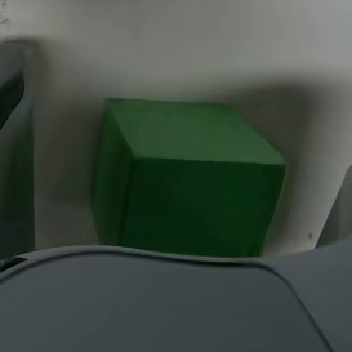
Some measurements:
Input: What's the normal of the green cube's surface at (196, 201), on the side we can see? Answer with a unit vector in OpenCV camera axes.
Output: [0.29, 0.42, -0.86]
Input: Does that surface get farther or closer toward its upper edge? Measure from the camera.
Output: Closer
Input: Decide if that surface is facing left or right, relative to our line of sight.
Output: Right
